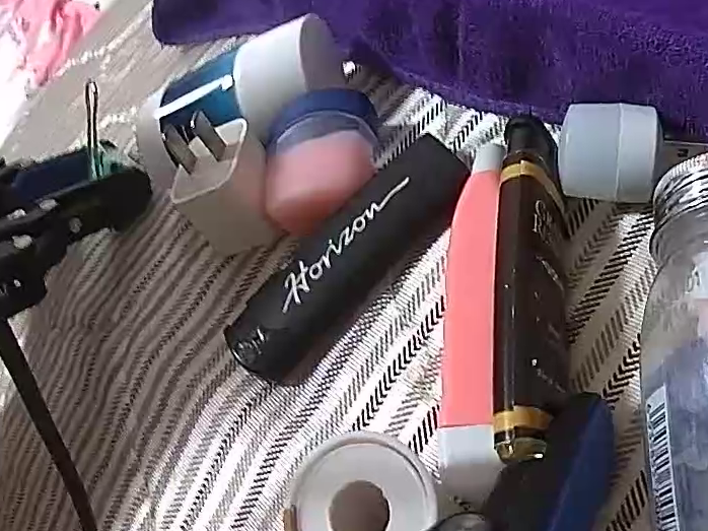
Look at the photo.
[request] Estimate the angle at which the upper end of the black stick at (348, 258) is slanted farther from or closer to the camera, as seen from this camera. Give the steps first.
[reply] Ends: upper (461, 152); lower (244, 372)
Axis, lower to upper (right, down, forward): x=0.73, y=-0.68, z=-0.03
Result: 2 deg closer
